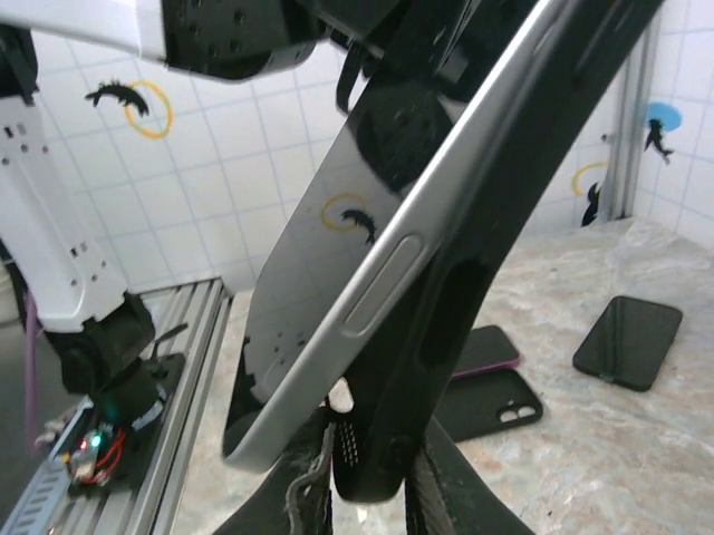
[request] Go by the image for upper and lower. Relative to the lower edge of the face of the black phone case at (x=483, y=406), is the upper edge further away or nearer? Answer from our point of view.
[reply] further away
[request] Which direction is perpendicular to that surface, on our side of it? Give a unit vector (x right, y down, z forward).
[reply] (-0.17, -0.87, -0.47)
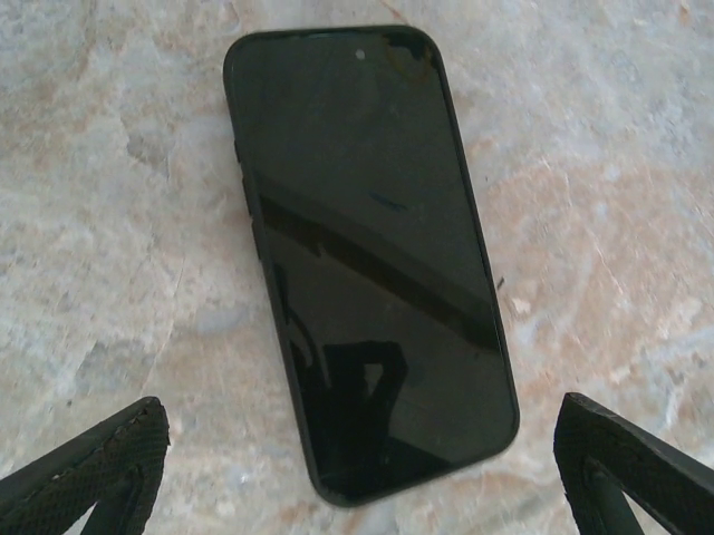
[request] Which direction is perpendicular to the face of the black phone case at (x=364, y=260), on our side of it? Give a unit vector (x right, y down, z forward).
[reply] (0.29, -0.07, -0.95)
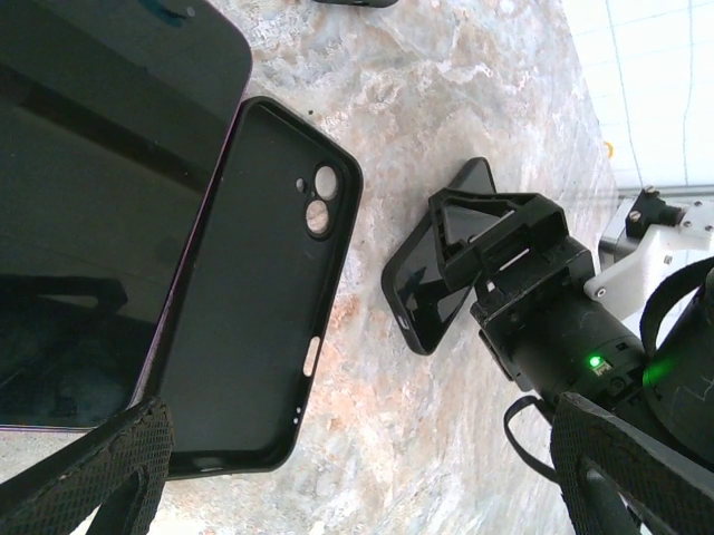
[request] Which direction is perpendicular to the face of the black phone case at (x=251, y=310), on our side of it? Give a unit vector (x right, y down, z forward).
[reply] (0.78, 0.07, -0.62)
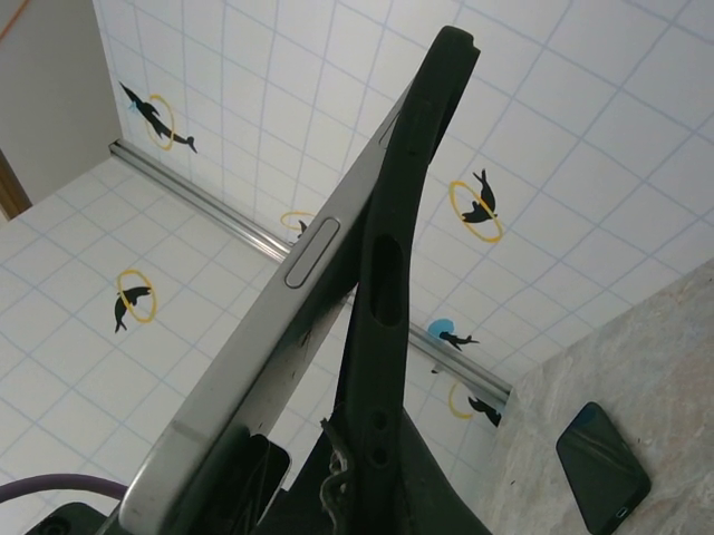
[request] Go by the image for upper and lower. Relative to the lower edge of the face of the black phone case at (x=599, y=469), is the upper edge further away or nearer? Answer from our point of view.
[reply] further away
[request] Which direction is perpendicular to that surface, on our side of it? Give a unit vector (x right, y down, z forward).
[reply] (-0.84, -0.54, 0.09)
